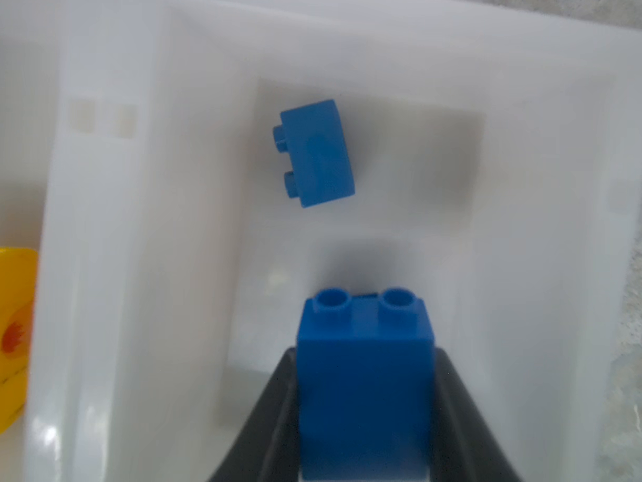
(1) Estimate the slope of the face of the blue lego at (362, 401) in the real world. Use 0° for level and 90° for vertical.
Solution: 3 deg
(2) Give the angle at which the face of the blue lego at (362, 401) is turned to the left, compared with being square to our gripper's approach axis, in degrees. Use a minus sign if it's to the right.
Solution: -2
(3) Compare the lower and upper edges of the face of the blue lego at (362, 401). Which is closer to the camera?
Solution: Upper
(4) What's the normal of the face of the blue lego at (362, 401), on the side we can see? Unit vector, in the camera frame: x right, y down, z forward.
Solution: (-0.07, 0.26, -0.96)
